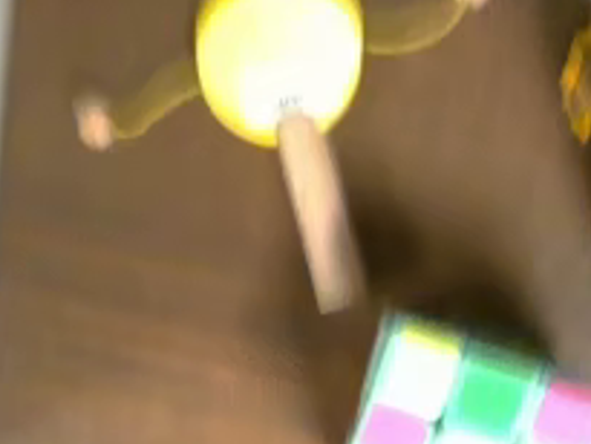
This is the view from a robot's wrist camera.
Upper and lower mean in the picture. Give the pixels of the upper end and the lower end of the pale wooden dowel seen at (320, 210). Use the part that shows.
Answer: (294, 112) and (346, 308)
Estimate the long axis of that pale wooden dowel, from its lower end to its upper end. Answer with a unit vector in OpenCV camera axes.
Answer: (-0.26, -0.96, 0.06)
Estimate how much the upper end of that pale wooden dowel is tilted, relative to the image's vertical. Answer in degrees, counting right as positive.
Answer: -15
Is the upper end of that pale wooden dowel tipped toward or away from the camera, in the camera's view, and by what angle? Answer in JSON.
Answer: {"direction": "away", "degrees": 4}
